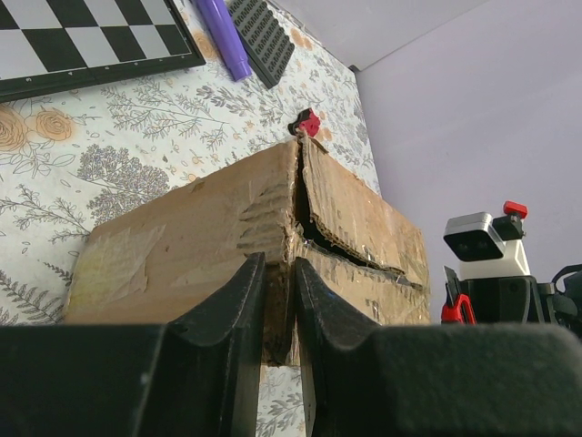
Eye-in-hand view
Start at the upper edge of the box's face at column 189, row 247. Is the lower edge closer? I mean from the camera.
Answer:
yep
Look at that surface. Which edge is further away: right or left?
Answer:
left
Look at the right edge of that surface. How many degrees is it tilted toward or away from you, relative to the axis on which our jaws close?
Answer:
39 degrees toward
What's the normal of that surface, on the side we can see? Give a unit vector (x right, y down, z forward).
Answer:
x=-0.62, y=-0.35, z=-0.70
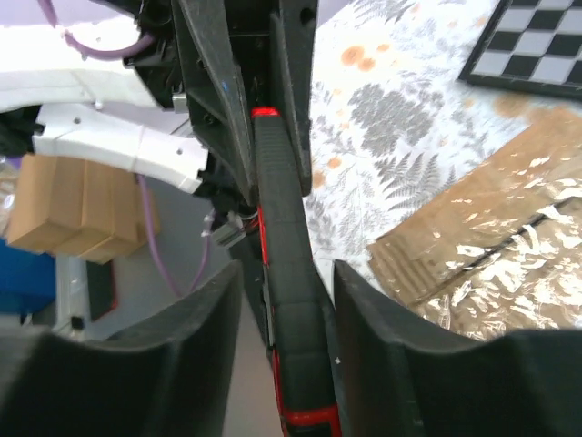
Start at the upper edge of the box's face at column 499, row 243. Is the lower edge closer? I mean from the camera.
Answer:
yep
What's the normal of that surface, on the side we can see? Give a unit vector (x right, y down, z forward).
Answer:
x=-0.48, y=-0.36, z=-0.80
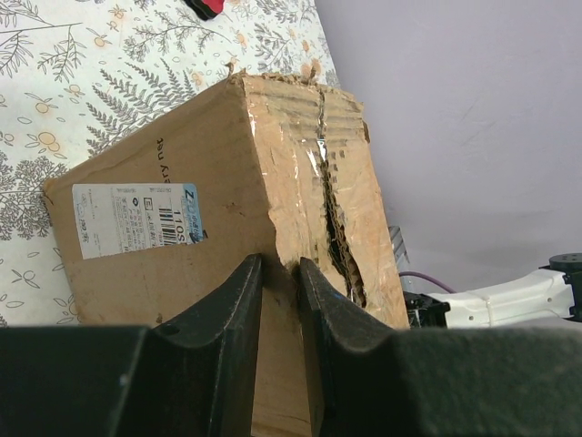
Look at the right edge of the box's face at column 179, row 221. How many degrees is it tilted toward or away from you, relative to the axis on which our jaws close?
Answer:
34 degrees toward
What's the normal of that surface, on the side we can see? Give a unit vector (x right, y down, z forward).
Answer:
x=-0.55, y=0.20, z=-0.81
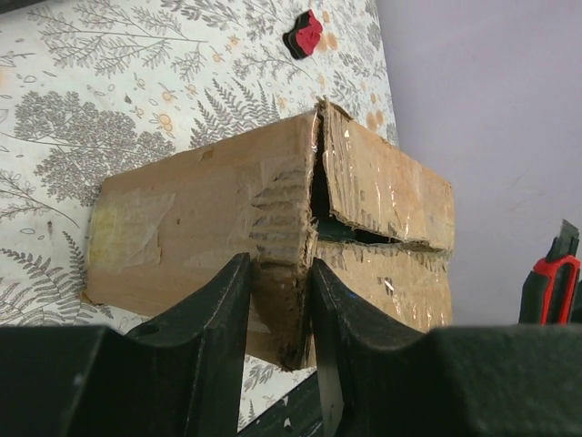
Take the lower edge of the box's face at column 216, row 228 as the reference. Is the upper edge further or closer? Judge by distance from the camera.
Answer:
further
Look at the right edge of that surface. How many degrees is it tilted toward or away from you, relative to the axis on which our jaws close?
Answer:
42 degrees toward
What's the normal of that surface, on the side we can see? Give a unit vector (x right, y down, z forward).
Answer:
x=-0.66, y=-0.17, z=-0.73
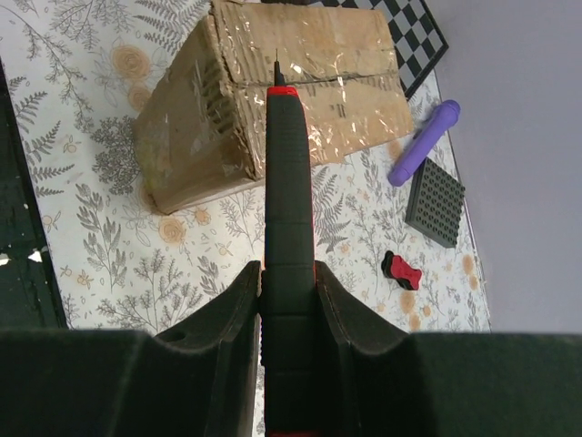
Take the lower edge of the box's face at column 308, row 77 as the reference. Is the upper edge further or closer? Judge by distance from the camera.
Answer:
further
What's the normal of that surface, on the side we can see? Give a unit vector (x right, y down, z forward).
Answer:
x=0.55, y=-0.15, z=-0.82
